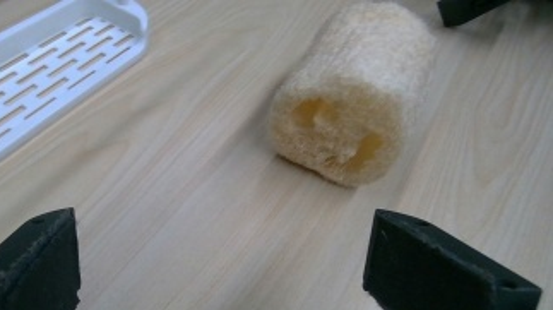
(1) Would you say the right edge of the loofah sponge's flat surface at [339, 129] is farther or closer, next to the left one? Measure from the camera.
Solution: closer
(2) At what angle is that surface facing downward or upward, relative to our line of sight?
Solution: 41° down
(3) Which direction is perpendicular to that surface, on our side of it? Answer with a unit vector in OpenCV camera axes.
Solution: [-0.29, 0.69, -0.67]
